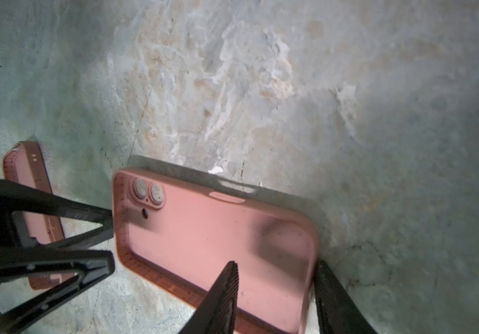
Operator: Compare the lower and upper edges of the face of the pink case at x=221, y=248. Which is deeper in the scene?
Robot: lower
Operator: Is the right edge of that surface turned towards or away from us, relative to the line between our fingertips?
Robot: towards
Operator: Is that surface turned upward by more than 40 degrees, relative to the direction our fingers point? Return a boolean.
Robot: false
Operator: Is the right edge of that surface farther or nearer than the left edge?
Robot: nearer
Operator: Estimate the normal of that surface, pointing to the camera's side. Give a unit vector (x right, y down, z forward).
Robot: (-0.54, 0.16, -0.83)
